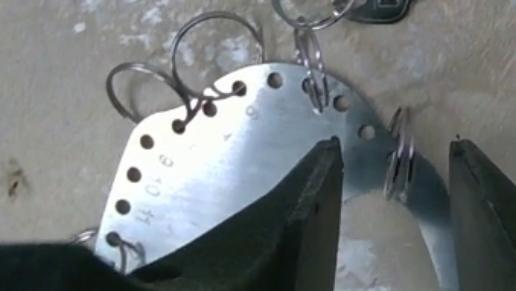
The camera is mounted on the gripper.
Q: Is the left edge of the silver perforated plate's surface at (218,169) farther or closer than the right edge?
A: Farther.
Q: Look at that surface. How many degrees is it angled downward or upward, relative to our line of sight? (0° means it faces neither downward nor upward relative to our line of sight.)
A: 16° down.
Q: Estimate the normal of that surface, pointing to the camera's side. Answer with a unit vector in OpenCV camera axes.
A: x=-0.28, y=0.24, z=-0.93
